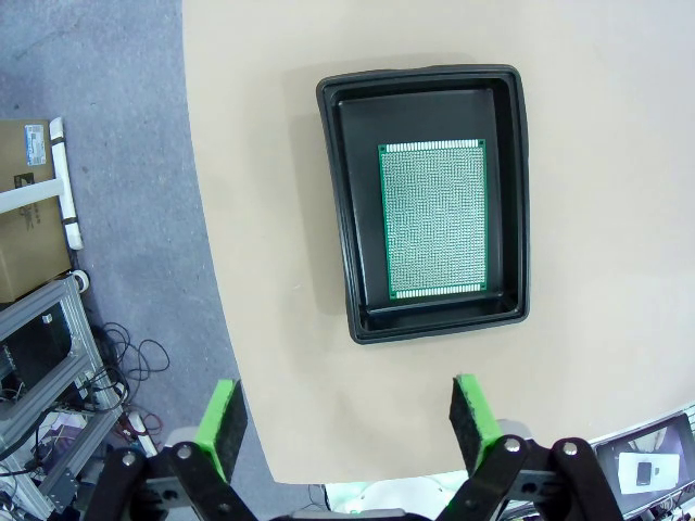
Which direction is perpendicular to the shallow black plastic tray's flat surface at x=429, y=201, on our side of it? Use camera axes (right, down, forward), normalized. (-0.02, 0.31, -0.95)
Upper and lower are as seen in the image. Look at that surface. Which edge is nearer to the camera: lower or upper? upper
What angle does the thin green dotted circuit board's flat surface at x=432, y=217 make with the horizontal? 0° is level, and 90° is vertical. 0°
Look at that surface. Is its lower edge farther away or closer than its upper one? farther away
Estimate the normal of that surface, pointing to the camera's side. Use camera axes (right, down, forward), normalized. (-0.03, 0.31, -0.95)
